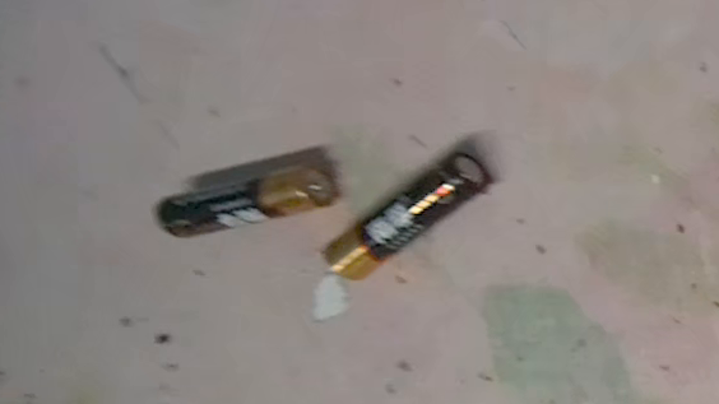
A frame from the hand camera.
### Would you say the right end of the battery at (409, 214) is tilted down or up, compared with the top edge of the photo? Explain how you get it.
Ends: right (481, 159); left (333, 272)
Result: up

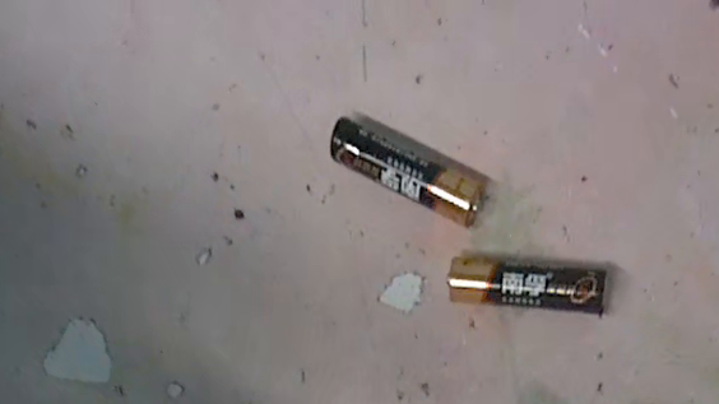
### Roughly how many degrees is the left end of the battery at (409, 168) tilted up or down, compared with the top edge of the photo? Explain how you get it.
Ends: left (332, 130); right (483, 204)
Result: 26° up

